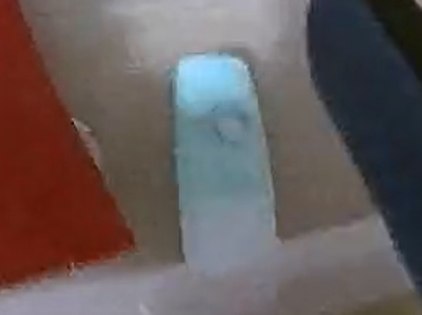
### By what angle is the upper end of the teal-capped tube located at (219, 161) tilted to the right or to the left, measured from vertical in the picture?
Left by 7 degrees

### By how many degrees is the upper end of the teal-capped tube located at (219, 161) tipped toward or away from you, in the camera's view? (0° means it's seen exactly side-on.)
Away by 21 degrees

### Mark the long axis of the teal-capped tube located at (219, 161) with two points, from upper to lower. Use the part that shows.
(206, 52) and (231, 270)

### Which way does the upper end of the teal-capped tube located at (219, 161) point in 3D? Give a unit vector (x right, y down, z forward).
x=-0.12, y=-0.92, z=0.36

